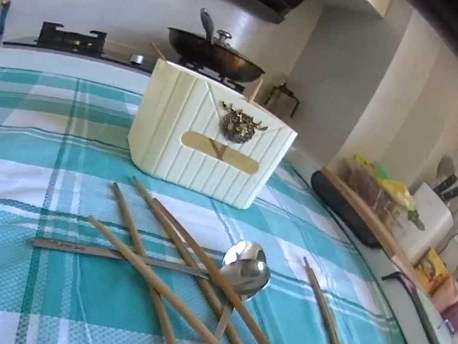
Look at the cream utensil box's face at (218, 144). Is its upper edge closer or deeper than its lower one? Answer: Closer.
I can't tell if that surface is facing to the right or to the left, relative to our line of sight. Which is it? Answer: To the right.
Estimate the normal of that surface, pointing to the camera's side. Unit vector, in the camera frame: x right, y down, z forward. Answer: x=0.27, y=0.47, z=-0.84
